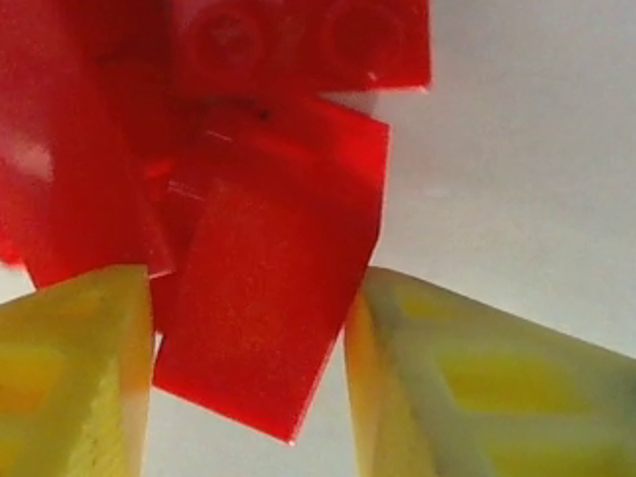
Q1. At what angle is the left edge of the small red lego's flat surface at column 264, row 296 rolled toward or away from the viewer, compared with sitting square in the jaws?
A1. 9° away from the viewer

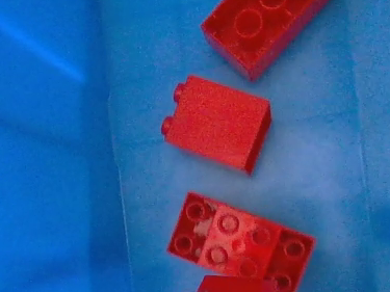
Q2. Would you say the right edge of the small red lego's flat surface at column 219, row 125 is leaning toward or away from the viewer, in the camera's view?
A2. Toward the viewer

